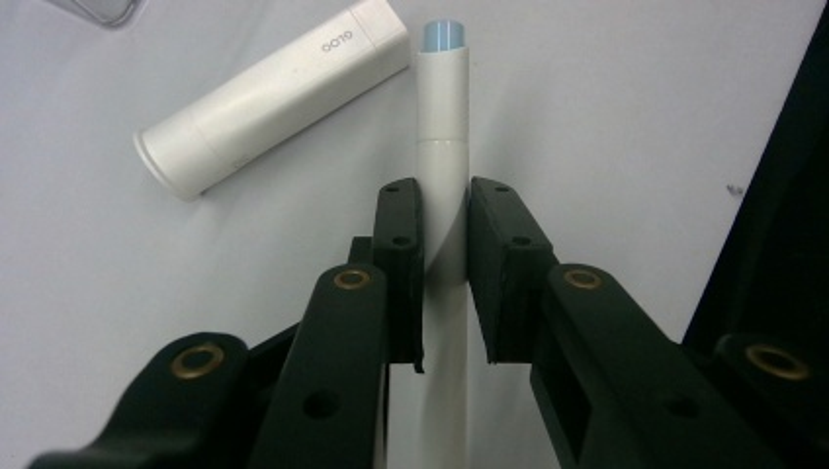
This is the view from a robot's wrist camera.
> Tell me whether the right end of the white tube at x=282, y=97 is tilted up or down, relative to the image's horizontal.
up
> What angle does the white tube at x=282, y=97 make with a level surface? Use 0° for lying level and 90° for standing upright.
3°
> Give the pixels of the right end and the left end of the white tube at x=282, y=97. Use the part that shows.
x=404, y=25 and x=153, y=173
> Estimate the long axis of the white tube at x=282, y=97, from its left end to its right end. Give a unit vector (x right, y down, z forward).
(0.84, -0.53, 0.07)
